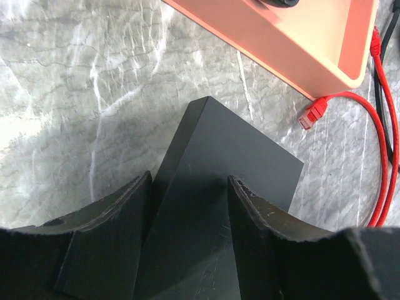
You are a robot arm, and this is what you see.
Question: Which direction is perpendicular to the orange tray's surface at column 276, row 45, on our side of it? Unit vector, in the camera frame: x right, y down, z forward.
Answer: [-0.25, 0.95, -0.18]

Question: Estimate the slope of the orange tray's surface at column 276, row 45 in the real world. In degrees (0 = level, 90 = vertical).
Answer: 88°

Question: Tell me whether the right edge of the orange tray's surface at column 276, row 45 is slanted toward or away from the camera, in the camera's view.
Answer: toward the camera

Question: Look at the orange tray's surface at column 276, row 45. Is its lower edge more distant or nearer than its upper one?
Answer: more distant

